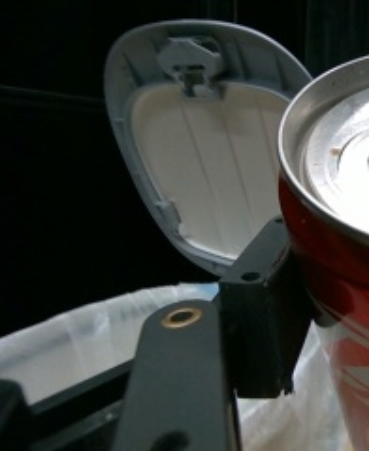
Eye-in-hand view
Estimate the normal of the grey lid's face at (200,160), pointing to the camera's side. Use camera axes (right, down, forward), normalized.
[-0.60, 0.52, -0.61]

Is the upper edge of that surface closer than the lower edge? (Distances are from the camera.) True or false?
True

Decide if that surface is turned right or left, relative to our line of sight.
Left

